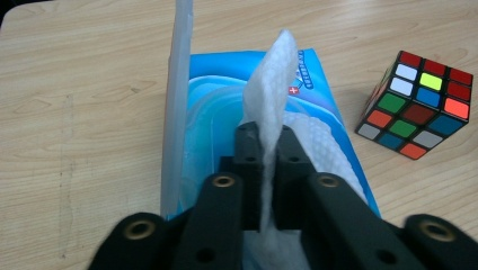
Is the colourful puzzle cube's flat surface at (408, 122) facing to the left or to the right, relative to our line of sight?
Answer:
left
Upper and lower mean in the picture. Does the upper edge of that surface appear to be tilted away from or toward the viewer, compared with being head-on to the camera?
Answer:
toward
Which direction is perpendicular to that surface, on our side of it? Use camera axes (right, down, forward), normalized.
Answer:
[-0.52, 0.69, -0.51]
